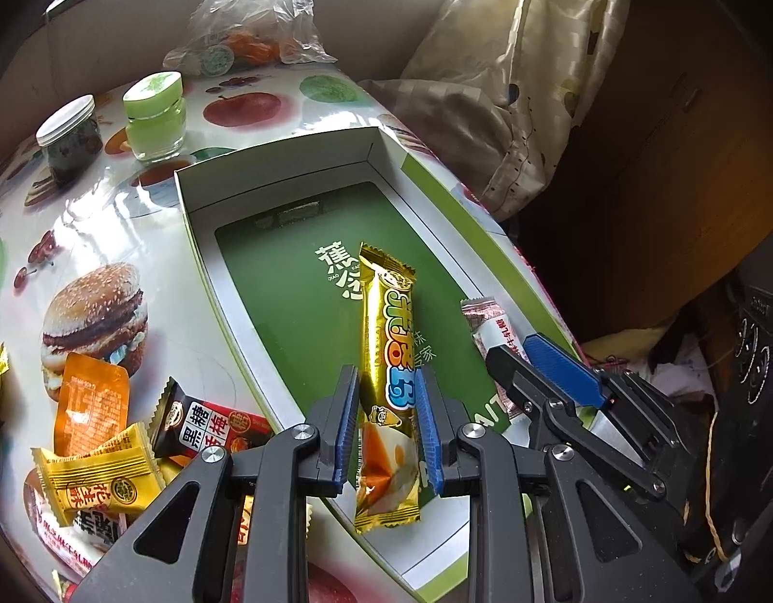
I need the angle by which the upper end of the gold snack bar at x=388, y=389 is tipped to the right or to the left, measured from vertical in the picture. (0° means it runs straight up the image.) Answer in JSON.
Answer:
{"direction": "none", "degrees": 0}
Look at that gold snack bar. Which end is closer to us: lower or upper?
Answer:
The lower end
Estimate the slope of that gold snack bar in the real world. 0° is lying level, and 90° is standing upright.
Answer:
1 degree
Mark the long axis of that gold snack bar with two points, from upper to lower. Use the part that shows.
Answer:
x=388, y=243 and x=388, y=533
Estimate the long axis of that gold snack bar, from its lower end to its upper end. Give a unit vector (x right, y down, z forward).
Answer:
x=0.00, y=-0.87, z=0.50
